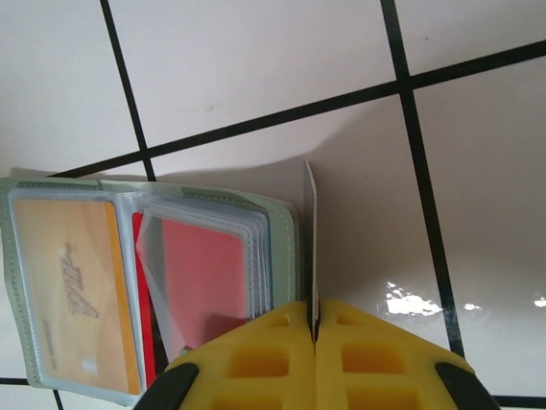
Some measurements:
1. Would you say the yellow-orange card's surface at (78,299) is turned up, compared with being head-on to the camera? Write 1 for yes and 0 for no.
0
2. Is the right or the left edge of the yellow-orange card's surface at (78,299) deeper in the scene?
Left.
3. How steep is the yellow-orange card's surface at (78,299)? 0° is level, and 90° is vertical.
2 degrees.
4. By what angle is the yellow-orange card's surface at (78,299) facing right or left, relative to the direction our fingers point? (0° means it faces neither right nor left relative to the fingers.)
Left by 22 degrees.
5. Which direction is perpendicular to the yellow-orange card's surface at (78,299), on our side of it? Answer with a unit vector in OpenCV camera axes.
[-0.45, 0.21, -0.87]
